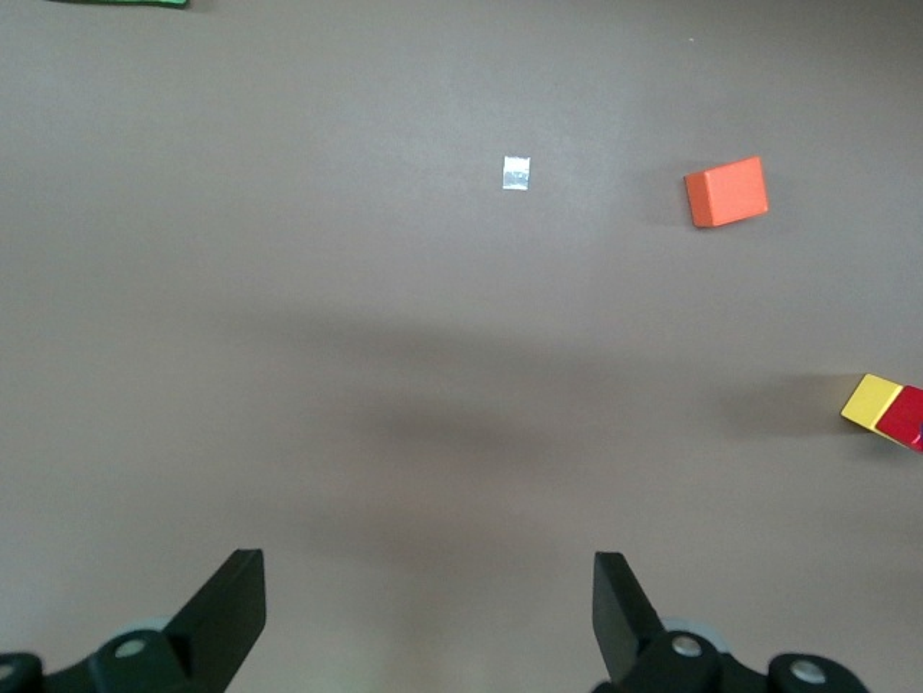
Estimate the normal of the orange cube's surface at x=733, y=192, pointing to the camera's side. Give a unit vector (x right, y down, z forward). [0.00, 0.26, -0.97]
